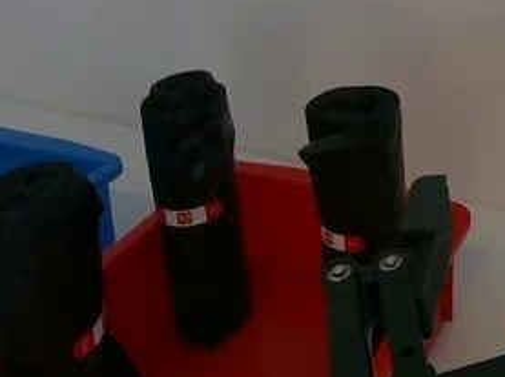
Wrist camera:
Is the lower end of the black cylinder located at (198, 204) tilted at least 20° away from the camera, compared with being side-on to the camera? yes
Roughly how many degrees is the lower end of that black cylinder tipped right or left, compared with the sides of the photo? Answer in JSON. {"direction": "right", "degrees": 10}
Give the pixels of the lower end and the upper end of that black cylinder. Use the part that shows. (222, 342) and (175, 74)
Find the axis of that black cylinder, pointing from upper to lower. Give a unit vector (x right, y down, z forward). (0.15, 0.79, 0.60)
